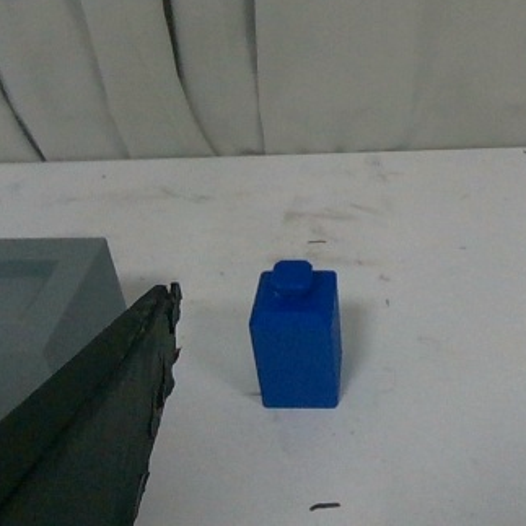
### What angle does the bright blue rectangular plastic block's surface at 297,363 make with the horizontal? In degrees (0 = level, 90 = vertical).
89°

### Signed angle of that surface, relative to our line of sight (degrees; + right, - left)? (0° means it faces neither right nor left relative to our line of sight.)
-7

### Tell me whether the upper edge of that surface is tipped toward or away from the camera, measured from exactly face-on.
toward

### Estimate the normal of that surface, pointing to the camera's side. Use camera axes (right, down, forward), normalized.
[-0.13, 0.67, -0.74]

